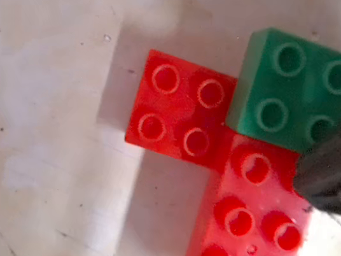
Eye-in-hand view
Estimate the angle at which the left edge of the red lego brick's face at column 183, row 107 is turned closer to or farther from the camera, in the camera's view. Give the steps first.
Normal (right, down, forward): x=0.06, y=0.07, z=-1.00
Result: 5° closer to the camera.
